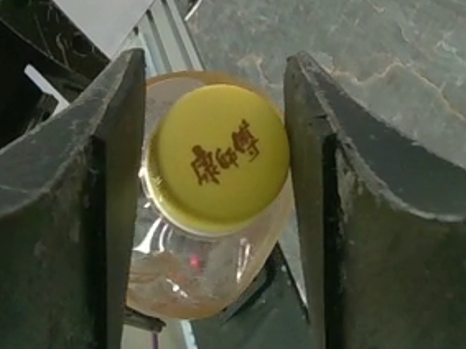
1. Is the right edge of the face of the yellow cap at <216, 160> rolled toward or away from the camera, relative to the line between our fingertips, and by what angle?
away from the camera by 4 deg
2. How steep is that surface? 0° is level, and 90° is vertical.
54 deg
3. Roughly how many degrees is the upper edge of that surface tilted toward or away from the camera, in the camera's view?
away from the camera by 7 deg
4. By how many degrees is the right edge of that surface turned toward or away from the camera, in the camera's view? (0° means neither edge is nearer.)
away from the camera by 3 deg
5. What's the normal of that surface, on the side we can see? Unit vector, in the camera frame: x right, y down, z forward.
(0.08, -0.11, -0.99)
